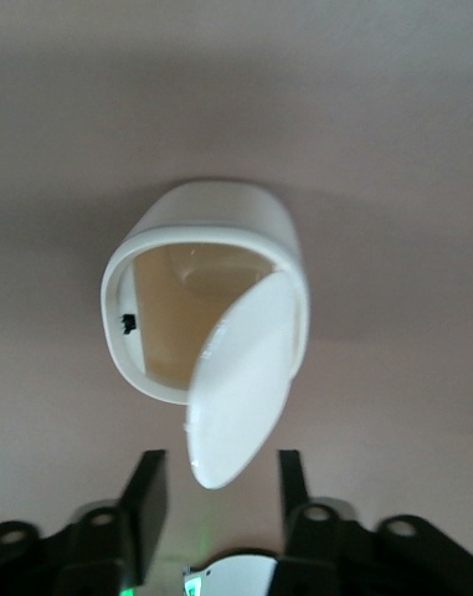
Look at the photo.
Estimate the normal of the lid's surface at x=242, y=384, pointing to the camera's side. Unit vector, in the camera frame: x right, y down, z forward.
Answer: (0.86, 0.16, -0.48)
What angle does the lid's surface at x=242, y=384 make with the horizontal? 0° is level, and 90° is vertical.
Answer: 65°
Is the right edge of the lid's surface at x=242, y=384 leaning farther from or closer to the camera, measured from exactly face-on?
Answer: farther
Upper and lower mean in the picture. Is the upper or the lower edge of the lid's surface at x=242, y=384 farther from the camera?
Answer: lower
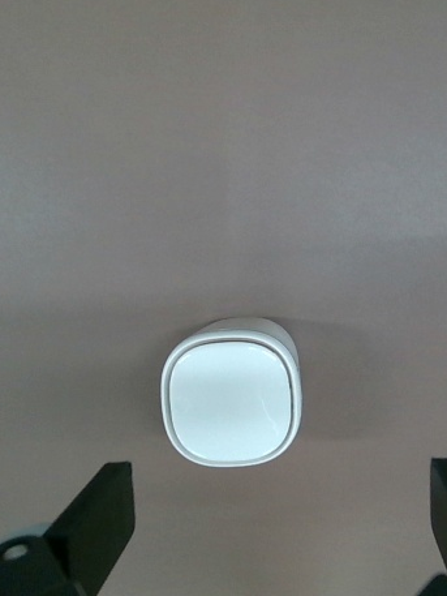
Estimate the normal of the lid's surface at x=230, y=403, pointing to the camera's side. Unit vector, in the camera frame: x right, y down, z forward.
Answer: (-0.17, 0.09, -0.98)
